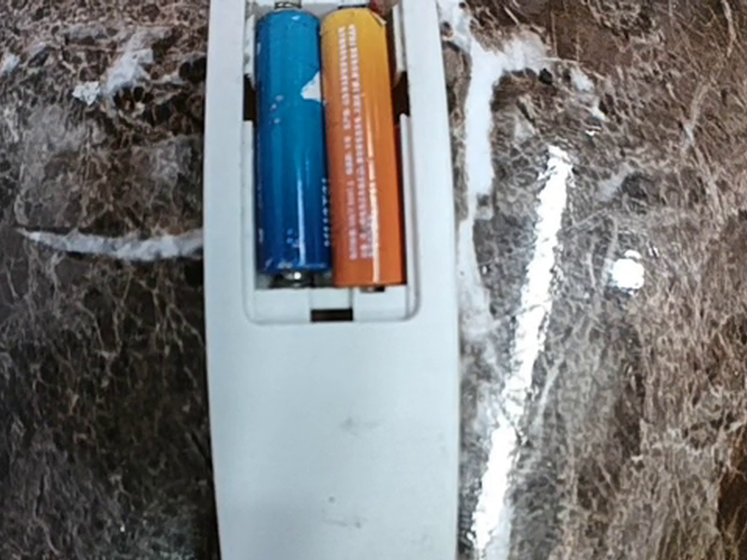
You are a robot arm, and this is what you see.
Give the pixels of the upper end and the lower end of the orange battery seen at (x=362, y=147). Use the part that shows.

(x=354, y=9) and (x=368, y=286)

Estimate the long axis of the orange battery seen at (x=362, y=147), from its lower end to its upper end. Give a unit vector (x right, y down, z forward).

[-0.03, -1.00, 0.06]

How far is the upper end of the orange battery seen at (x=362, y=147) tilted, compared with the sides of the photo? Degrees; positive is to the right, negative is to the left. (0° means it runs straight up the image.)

-3

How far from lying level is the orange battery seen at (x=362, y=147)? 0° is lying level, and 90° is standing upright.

3°.

